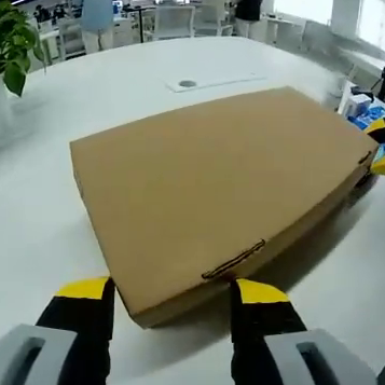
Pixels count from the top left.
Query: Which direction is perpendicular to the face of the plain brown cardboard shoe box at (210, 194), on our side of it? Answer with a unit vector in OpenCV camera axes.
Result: (0.03, -0.65, -0.76)
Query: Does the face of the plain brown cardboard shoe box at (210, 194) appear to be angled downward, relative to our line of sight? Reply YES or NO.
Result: NO
